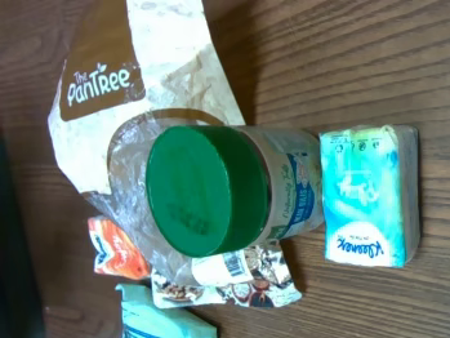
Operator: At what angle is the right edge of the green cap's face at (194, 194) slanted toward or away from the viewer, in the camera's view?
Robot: 55° toward
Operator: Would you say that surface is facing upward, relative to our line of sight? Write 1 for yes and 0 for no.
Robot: 0
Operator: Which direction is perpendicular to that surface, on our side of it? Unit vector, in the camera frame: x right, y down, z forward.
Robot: x=-0.78, y=0.08, z=-0.62
